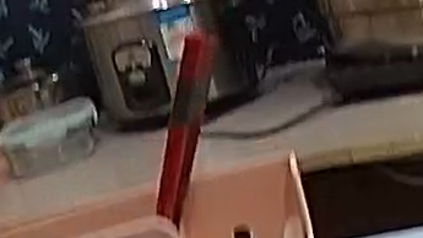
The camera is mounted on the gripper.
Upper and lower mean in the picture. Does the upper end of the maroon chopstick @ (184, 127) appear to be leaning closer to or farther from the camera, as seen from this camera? closer
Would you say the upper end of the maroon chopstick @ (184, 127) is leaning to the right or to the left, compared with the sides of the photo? right
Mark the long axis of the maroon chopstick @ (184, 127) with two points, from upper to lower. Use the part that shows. (203, 31) and (166, 224)
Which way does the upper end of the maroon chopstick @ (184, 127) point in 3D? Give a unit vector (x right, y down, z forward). (0.20, -0.96, -0.20)
